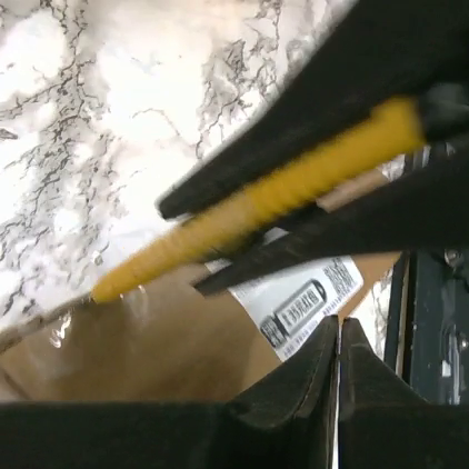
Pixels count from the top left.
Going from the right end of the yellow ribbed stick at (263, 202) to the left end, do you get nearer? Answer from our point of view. No.
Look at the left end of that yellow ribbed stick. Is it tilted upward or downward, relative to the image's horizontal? Down.
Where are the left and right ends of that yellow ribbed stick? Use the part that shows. (90, 295) and (422, 118)
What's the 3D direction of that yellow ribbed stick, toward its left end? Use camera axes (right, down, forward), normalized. [-0.65, 0.35, 0.67]
